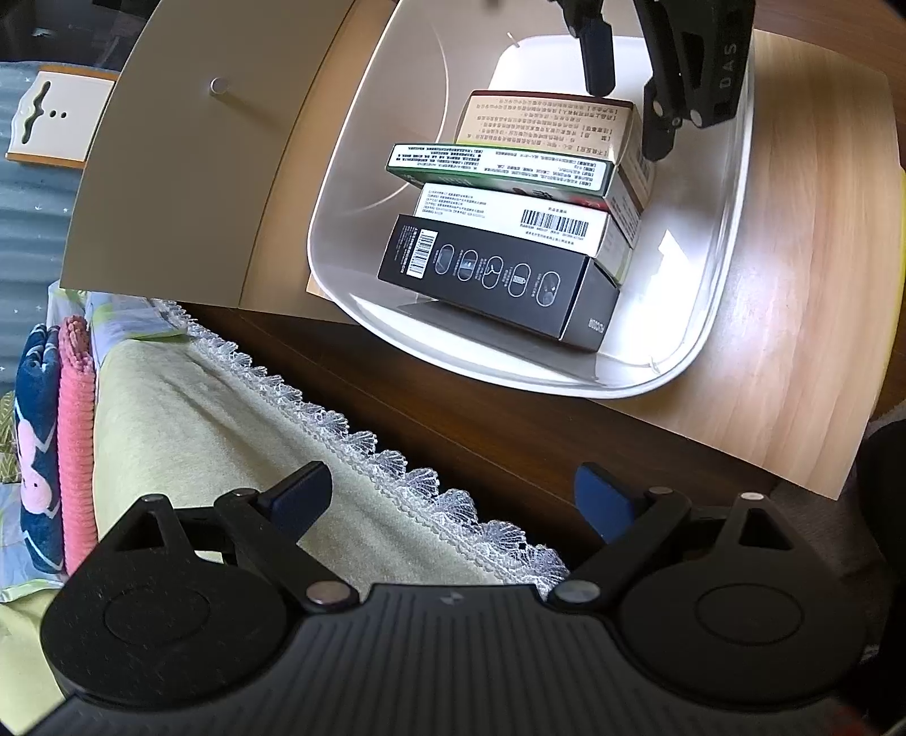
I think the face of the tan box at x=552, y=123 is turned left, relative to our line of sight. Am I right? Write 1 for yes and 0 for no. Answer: 1
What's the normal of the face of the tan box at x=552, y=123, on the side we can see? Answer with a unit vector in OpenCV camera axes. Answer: [-0.58, -0.03, -0.82]
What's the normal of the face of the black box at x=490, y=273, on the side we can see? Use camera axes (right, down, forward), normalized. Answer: [-0.56, -0.09, -0.82]
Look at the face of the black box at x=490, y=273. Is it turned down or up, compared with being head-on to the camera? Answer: Up
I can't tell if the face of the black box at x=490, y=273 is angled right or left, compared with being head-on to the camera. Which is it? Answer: Left
